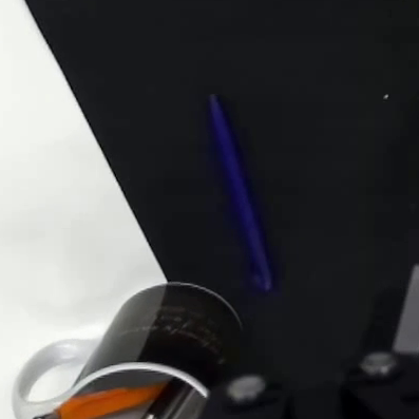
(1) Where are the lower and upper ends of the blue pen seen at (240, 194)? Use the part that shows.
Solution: (267, 291) and (212, 95)
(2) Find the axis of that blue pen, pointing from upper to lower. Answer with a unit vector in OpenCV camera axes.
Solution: x=0.26, y=0.91, z=0.32
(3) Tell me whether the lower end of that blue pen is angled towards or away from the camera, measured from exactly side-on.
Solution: Away.
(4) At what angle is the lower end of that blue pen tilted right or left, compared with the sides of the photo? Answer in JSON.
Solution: {"direction": "right", "degrees": 16}
